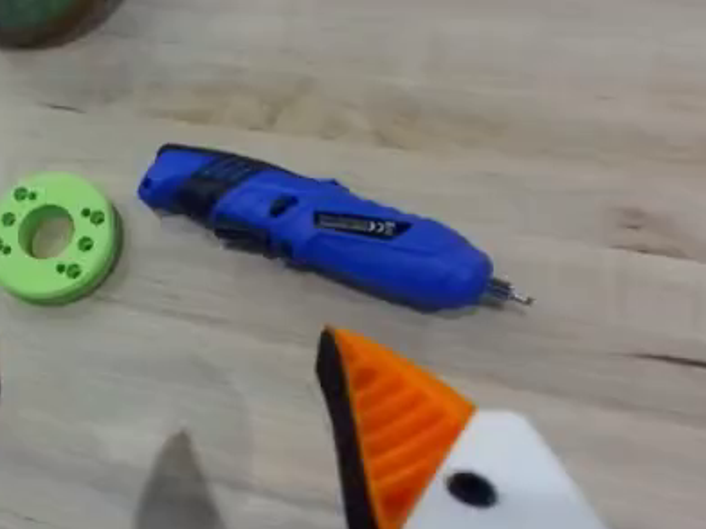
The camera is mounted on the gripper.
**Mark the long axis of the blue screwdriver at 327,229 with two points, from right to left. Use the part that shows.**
529,307 and 148,161

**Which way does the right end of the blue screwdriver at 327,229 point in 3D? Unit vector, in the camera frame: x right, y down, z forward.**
(0.92, 0.39, -0.09)

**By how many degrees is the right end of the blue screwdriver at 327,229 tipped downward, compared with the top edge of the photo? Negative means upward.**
21

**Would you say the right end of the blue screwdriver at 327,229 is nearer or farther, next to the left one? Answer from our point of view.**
nearer

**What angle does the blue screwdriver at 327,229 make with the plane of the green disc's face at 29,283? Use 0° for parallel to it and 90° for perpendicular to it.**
2 degrees

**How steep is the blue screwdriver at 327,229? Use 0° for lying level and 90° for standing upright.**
2 degrees

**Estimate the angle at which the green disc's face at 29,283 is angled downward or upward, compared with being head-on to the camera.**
20 degrees upward

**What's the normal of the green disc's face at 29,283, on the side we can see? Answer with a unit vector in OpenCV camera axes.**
(0.09, -0.35, -0.93)

